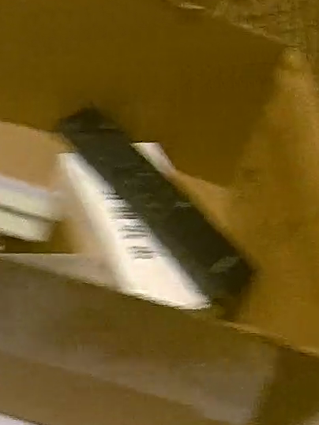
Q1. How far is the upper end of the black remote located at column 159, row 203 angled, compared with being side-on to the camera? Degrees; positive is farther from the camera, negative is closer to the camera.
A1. 19

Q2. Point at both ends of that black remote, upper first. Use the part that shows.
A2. column 68, row 111 and column 241, row 302

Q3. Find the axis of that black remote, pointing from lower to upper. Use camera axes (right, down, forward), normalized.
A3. [-0.67, -0.68, 0.30]

